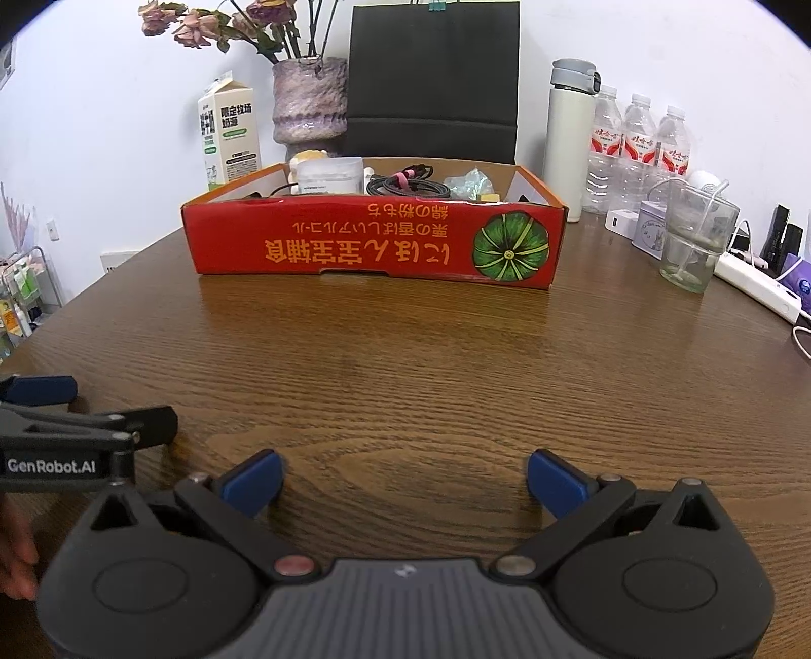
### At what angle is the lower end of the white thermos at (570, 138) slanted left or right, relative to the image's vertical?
left by 5°

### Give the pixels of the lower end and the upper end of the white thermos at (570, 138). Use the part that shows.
(559, 219) and (575, 58)

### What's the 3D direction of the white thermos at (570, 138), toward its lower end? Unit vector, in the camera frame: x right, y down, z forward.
[0.01, 0.84, 0.55]

